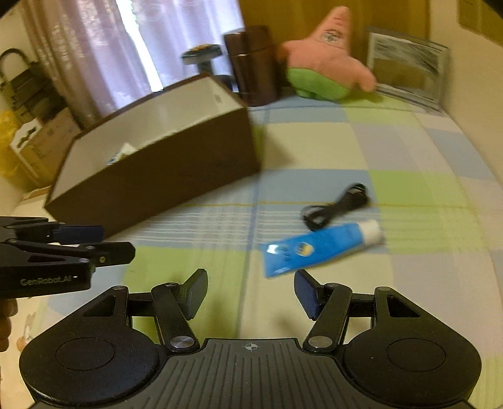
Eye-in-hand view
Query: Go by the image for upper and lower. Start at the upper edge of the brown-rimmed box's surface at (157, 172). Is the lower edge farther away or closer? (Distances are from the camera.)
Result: farther away
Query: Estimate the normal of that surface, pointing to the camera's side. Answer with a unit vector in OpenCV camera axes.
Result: (0.37, 0.68, -0.63)
